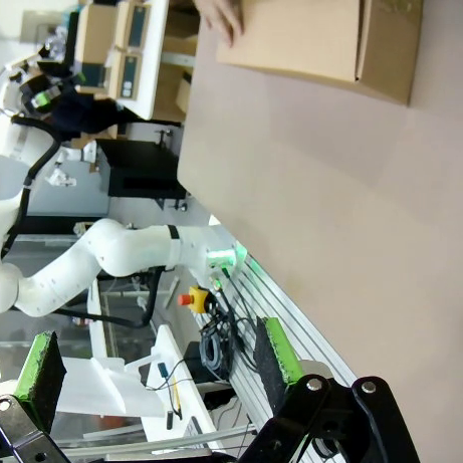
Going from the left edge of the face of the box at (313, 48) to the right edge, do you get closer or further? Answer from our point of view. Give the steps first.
Normal (right, down, forward): (-0.87, 0.01, -0.50)
Result: closer
